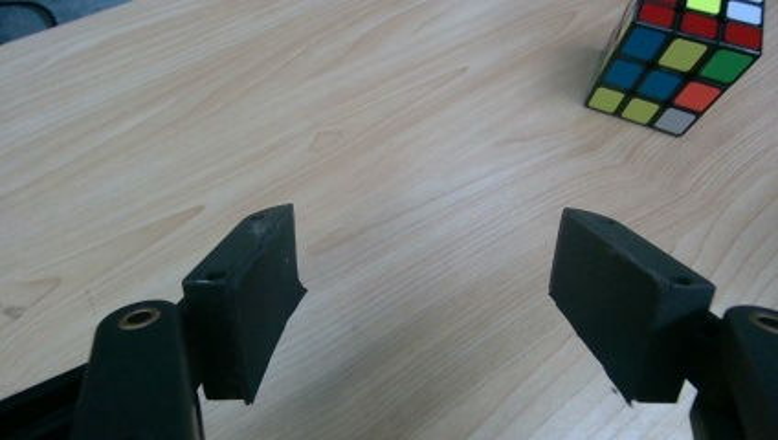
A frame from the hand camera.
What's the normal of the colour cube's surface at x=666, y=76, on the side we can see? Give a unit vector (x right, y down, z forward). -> [-0.44, 0.78, -0.44]
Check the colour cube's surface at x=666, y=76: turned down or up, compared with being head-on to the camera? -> Down.
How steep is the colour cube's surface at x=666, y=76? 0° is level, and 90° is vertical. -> 88 degrees.
